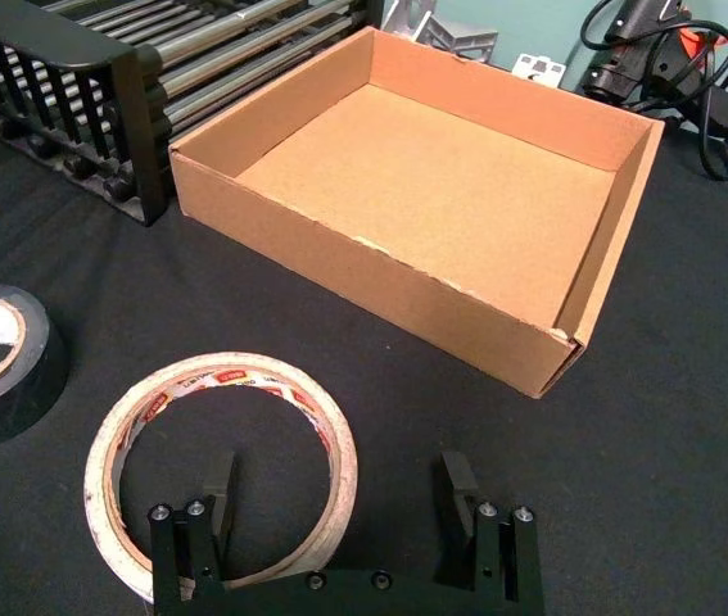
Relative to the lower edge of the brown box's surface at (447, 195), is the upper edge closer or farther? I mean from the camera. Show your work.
Normal (right, down, forward): x=0.13, y=-0.65, z=-0.75
Result: Farther
